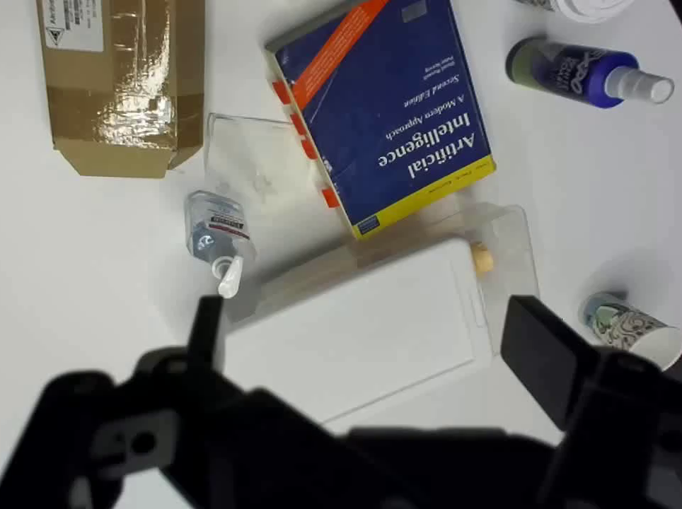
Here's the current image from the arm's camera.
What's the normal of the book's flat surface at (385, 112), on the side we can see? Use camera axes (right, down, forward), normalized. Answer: [0.28, 0.42, -0.86]
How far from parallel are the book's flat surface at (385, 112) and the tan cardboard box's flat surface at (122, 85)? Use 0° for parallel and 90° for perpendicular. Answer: 4 degrees
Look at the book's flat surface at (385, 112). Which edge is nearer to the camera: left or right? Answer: The left edge
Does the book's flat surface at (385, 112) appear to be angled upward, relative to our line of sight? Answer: Nope
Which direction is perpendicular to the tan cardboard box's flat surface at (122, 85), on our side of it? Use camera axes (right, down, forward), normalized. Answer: [0.24, 0.48, -0.84]
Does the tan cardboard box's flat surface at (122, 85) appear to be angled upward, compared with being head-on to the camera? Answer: Nope
